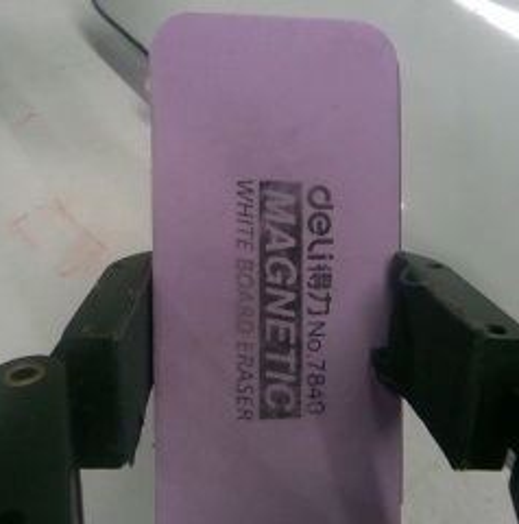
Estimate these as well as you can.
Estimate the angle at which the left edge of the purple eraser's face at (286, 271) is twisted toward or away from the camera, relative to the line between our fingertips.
Toward by 5 degrees.

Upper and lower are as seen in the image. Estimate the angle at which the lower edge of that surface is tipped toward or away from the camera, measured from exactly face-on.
Away by 2 degrees.

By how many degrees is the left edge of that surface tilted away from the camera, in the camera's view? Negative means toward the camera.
-12

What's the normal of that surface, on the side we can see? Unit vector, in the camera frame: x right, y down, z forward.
(0.15, 0.02, -0.99)

